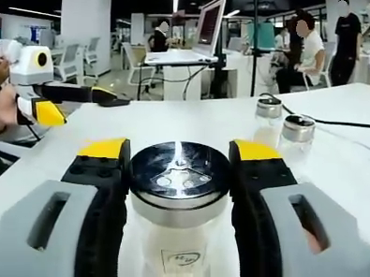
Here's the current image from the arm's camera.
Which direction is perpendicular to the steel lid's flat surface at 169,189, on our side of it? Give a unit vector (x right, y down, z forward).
x=0.08, y=-0.90, z=-0.43
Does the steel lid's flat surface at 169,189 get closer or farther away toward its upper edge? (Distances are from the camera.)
farther away
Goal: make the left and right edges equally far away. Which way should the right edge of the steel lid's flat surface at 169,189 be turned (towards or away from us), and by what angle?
turn it 5° towards us
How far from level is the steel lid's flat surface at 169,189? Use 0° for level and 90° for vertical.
4°
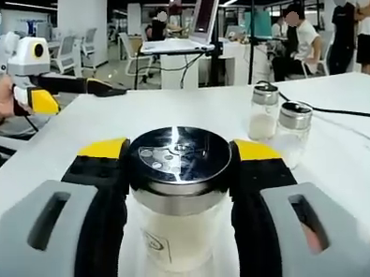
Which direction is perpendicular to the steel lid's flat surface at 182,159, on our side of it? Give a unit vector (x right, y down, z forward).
x=-0.02, y=-0.83, z=-0.56
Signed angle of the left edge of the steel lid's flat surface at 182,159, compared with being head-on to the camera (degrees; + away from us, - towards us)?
2
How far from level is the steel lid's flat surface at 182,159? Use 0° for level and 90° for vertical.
3°
